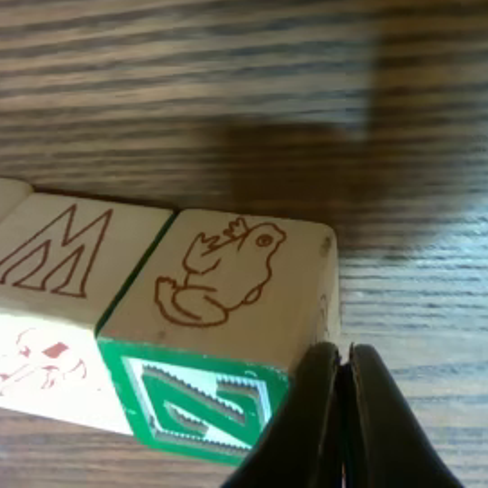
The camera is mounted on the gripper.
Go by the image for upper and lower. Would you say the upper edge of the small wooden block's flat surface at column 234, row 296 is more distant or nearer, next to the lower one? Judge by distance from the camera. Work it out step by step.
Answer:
Normal (right, down, forward): x=-0.11, y=-0.72, z=-0.68
Result: more distant
